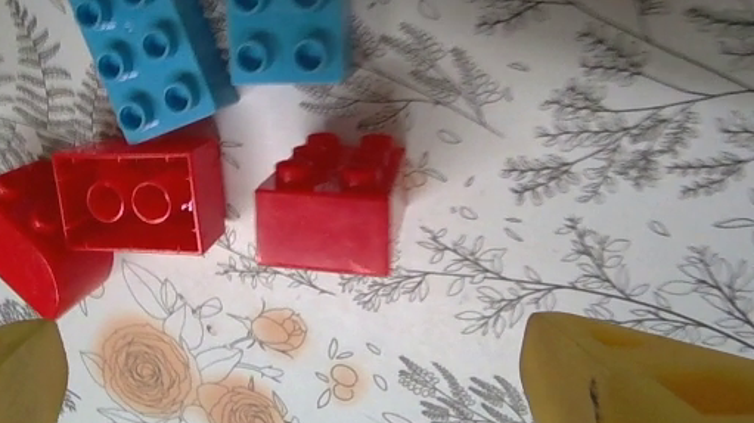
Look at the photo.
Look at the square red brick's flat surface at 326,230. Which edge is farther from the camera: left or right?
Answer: the left edge
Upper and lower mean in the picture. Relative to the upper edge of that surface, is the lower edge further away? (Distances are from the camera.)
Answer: yep
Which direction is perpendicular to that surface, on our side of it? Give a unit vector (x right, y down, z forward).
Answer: [-0.14, 0.32, -0.94]
